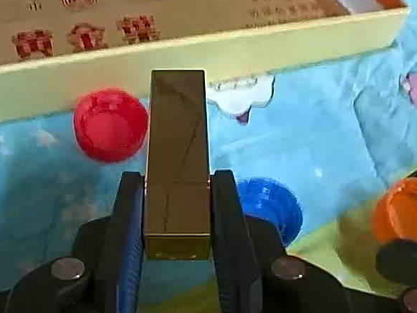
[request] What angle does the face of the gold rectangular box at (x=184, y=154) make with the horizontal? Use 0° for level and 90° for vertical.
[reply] 10°
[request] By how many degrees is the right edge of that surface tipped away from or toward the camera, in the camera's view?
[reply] 0°
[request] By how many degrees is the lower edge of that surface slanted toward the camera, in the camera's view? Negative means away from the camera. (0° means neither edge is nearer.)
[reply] 33
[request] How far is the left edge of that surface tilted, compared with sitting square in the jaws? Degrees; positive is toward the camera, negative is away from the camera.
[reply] -1
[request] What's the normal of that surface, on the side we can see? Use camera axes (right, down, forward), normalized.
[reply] x=0.05, y=-0.54, z=-0.84
